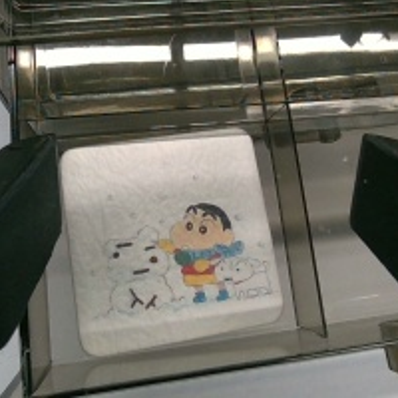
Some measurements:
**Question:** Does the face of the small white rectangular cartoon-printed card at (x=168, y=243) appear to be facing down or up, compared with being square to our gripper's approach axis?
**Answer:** up

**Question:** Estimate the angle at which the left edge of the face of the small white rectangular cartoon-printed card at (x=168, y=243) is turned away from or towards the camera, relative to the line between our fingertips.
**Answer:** 7 degrees towards

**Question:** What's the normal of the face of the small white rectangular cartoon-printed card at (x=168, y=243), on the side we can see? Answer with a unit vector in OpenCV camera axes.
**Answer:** [0.17, -0.10, -0.98]

